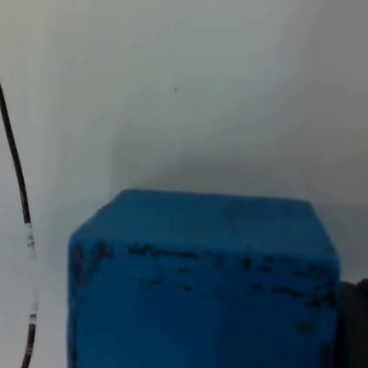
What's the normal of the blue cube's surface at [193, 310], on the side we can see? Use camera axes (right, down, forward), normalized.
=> (-0.19, 0.14, -0.97)
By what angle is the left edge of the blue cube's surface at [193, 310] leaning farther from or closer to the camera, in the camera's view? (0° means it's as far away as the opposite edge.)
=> 11 degrees farther
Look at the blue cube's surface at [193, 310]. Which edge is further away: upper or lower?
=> lower
